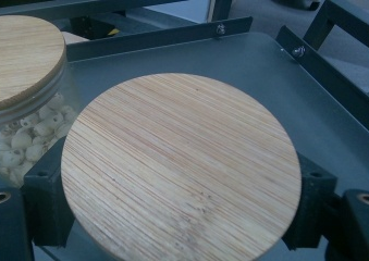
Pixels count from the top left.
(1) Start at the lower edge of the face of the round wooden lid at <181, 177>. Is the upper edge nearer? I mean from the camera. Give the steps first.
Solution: Normal (right, down, forward): [0.11, -0.53, -0.84]
Result: no
